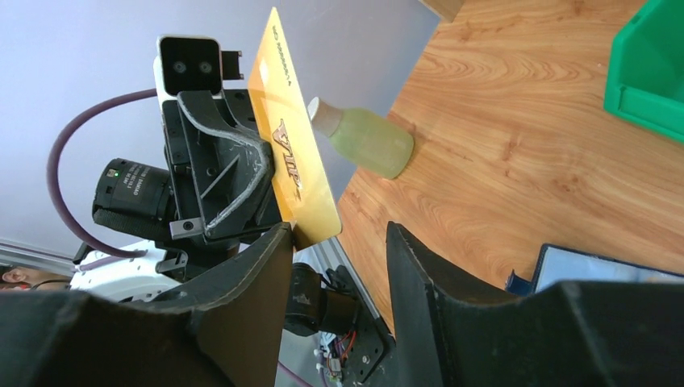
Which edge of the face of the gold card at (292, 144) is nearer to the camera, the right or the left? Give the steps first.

Normal (right, down, forward): (-0.84, 0.19, -0.51)
Result: the right edge

